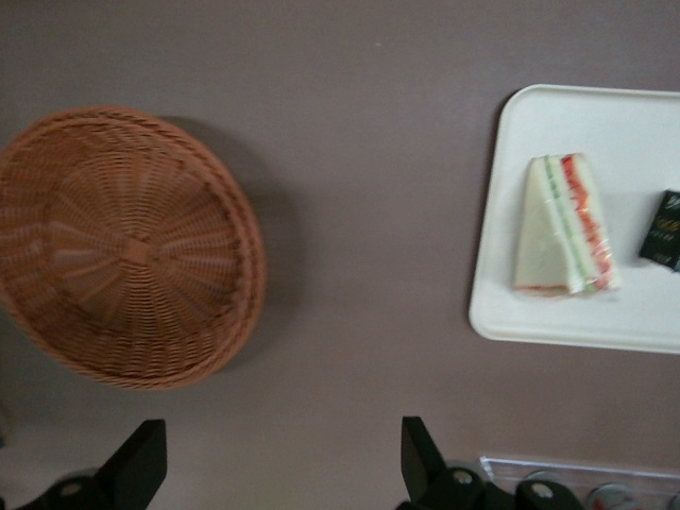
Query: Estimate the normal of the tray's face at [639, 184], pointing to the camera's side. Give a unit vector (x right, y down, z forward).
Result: (-0.06, 0.25, -0.97)
